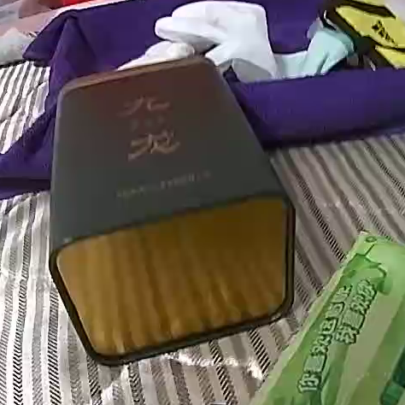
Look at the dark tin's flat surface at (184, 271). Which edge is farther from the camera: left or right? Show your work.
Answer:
Normal (right, down, forward): (0.21, 0.59, -0.78)
Result: Right
